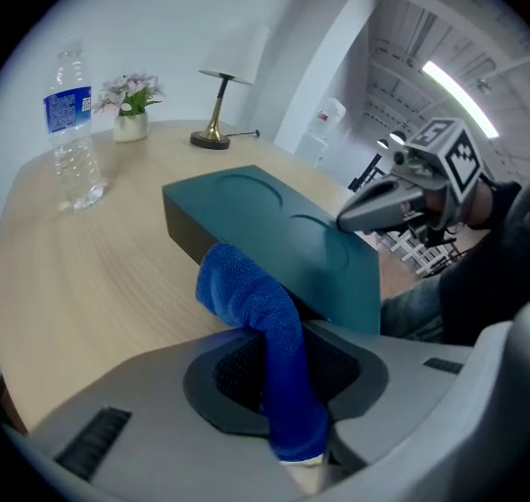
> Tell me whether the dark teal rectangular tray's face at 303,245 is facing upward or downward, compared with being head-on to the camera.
Up
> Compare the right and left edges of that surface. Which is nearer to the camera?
Left
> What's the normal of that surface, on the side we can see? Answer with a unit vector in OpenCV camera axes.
[0.31, -0.59, -0.74]
